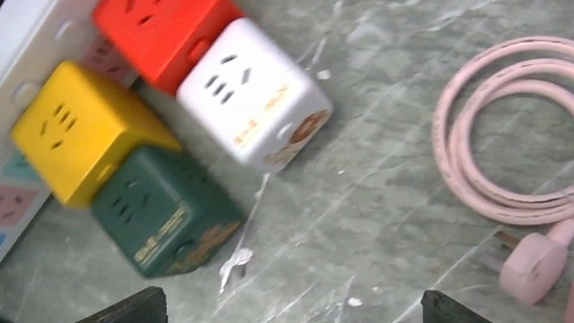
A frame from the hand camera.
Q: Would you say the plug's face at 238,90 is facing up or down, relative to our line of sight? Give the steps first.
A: Normal (right, down, forward): x=-0.30, y=-0.15, z=-0.94
Result: Up
